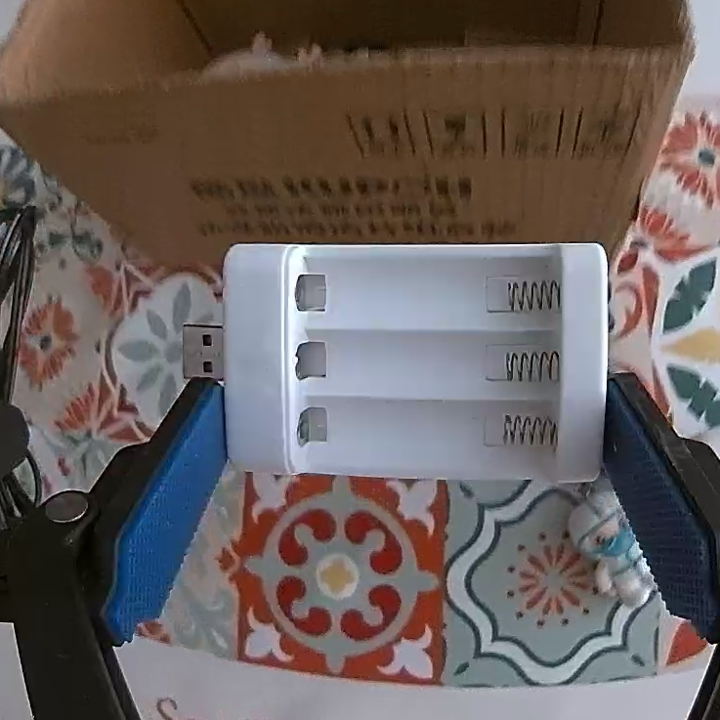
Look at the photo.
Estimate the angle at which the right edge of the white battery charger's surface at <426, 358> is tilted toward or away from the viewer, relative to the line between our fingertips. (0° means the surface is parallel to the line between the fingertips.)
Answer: 6 degrees toward the viewer
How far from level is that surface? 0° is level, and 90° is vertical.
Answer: 21 degrees
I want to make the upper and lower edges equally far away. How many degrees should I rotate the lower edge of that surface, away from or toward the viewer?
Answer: turn it 7 degrees toward the viewer
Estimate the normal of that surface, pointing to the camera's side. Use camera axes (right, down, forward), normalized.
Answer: x=-0.18, y=0.13, z=-0.97
